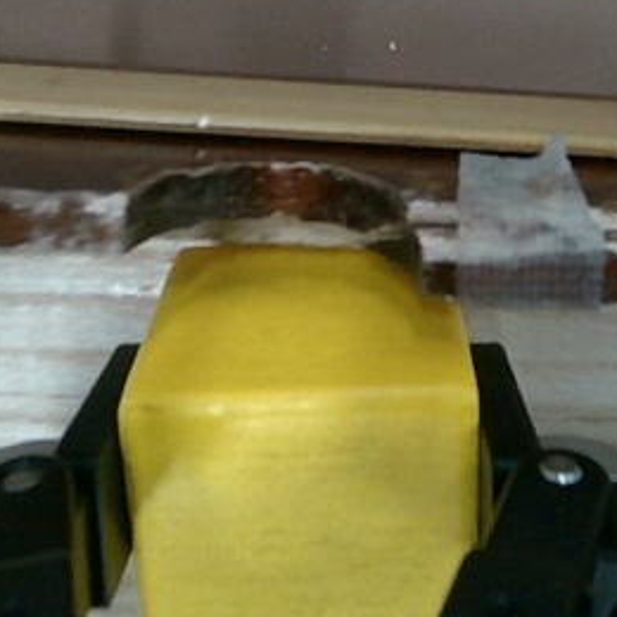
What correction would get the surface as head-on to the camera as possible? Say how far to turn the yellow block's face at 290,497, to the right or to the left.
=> turn it right by 2 degrees
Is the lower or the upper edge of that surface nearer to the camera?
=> upper
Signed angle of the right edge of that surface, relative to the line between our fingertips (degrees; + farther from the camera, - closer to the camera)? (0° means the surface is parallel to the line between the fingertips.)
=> 2
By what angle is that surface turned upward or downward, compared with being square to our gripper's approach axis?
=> down by 6 degrees
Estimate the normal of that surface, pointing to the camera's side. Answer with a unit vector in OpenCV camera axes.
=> x=-0.02, y=0.48, z=-0.88
